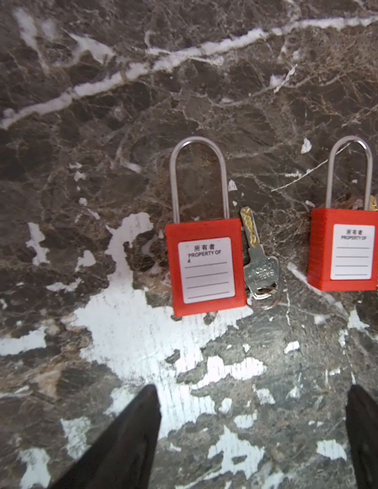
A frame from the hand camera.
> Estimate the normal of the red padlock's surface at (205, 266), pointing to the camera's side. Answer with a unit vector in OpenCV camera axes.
[0.01, 0.10, -0.99]
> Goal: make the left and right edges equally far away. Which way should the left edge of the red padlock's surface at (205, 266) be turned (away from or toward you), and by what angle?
Turn it away from me by 4 degrees.
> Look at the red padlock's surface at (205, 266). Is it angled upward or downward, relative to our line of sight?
Downward.
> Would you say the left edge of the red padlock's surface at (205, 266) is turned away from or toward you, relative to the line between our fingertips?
Toward me.
